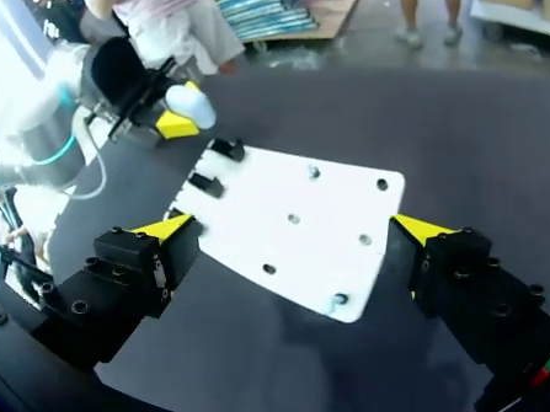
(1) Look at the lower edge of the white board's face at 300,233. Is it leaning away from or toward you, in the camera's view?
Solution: toward me
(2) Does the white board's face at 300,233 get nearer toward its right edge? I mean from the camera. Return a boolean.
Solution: true
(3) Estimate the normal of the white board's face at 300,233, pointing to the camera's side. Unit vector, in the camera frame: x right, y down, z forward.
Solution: [-0.45, -0.40, -0.80]
